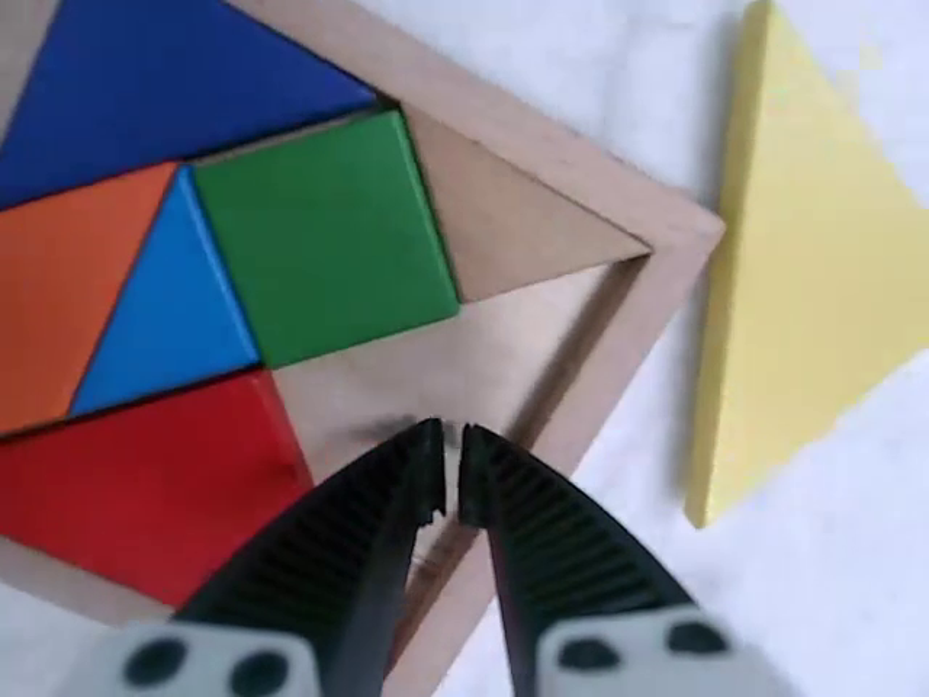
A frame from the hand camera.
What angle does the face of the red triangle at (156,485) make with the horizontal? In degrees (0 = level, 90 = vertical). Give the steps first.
Normal (right, down, forward): [0.02, 0.26, -0.97]
Up: [0.04, 0.21, -0.98]
Result: 3 deg

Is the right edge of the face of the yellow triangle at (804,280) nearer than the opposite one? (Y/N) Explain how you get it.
Normal (right, down, forward): [0.09, 0.20, -0.98]
Result: N

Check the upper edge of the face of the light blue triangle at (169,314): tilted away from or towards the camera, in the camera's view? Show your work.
Normal (right, down, forward): [-0.01, 0.22, -0.97]
Result: towards the camera

